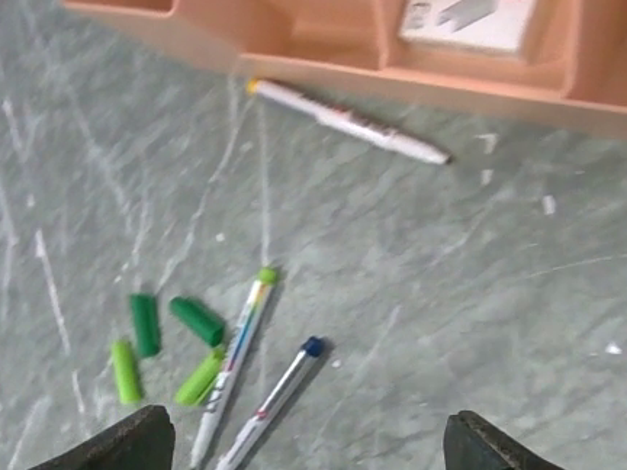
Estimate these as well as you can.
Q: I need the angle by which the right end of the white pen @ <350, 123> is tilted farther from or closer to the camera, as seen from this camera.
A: 35° closer
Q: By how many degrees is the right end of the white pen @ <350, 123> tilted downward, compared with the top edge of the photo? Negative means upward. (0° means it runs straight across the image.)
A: 22
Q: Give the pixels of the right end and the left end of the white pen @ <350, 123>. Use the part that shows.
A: <449, 163> and <248, 82>
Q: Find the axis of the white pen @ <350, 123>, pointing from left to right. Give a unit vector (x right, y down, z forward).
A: [0.74, 0.39, -0.55]
